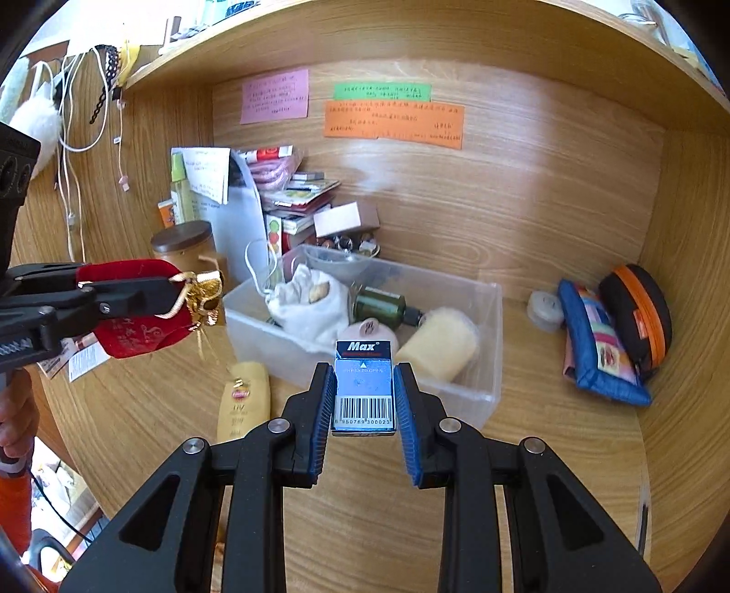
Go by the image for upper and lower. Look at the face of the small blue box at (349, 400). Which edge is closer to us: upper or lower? Lower.
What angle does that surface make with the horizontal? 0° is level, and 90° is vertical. 14 degrees.
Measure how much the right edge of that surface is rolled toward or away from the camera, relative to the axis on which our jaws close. 4 degrees toward.
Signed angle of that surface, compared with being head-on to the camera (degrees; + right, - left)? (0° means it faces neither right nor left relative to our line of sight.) -6
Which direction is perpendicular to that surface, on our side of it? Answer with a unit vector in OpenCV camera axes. (-0.05, -0.70, -0.72)
